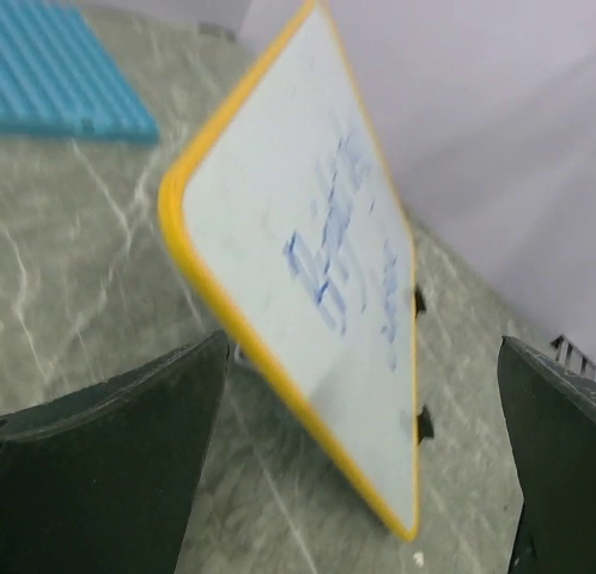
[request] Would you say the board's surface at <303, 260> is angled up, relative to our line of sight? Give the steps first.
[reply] Normal (right, down, forward): [0.88, -0.23, -0.41]
Result: Yes.
